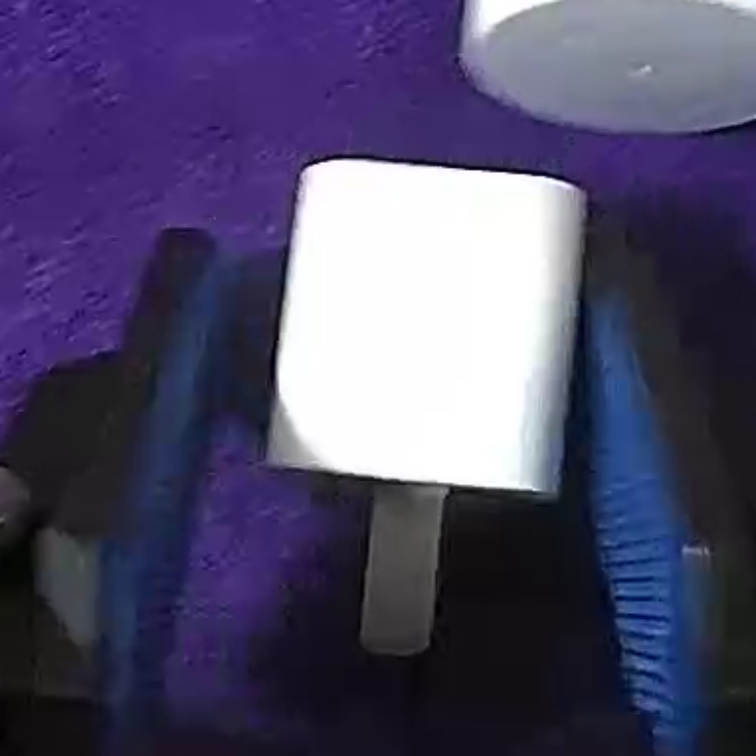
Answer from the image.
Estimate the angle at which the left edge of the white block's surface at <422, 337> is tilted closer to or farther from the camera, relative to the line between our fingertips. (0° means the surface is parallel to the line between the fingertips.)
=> 8 degrees farther from the camera
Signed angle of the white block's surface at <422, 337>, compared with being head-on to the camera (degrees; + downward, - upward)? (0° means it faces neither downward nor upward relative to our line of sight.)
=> -9
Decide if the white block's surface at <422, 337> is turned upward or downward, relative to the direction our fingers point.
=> upward
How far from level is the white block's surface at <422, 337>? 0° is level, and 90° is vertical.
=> 6 degrees
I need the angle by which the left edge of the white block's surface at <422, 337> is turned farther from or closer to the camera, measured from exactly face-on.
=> 6 degrees farther from the camera
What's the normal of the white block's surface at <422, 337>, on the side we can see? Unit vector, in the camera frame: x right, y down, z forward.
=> x=-0.14, y=-0.13, z=-0.98
